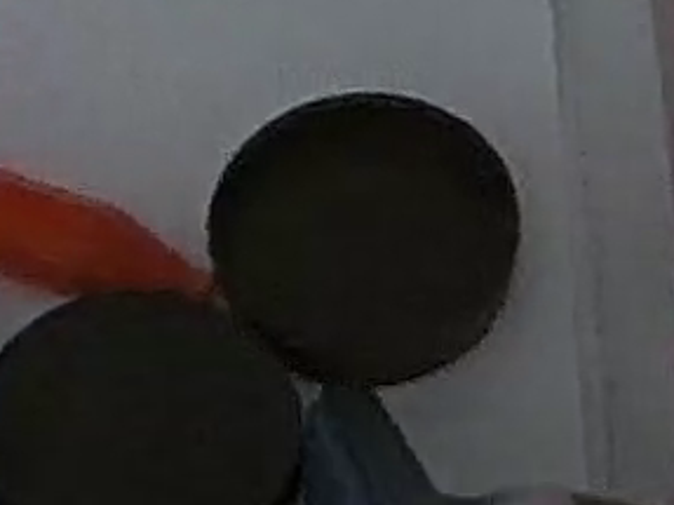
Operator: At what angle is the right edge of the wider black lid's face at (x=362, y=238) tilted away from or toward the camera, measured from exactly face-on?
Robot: Toward by 2 deg.
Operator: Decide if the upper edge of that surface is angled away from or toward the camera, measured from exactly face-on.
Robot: Away.
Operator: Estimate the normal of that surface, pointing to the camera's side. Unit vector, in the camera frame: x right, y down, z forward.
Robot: x=-0.05, y=-0.44, z=-0.90
